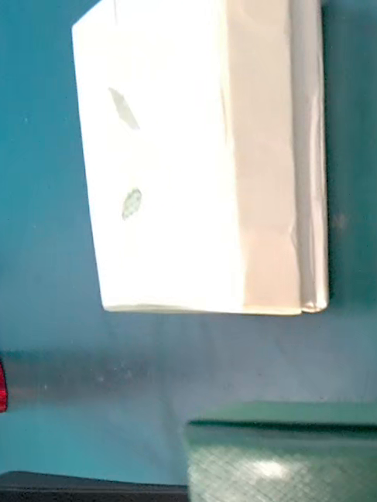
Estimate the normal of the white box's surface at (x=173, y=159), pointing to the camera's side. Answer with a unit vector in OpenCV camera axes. (-0.87, -0.05, -0.49)
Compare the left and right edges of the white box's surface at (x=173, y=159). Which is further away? left
